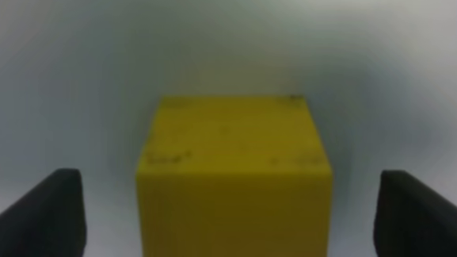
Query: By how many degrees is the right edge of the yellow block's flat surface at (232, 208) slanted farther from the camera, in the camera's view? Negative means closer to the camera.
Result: 0
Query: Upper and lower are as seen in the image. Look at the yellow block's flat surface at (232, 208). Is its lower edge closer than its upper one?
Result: no
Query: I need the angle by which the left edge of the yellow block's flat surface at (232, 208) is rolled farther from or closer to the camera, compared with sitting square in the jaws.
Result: farther from the camera by 2 degrees
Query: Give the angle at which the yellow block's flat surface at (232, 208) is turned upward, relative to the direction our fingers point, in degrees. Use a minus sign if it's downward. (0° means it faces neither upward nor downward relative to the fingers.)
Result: 4
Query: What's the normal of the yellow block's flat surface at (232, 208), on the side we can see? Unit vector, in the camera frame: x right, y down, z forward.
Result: (0.00, 0.44, -0.90)
